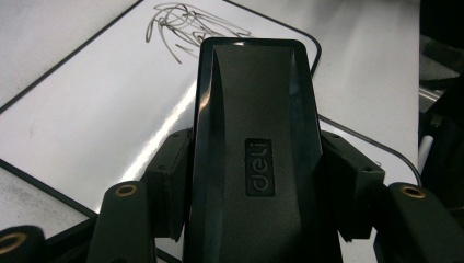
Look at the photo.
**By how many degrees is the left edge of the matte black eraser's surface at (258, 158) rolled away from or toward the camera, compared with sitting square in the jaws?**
Toward the camera by 4°.

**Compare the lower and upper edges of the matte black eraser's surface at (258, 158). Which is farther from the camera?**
The upper edge.

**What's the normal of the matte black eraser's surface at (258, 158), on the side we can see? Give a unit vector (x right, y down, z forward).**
x=0.07, y=-0.43, z=-0.90

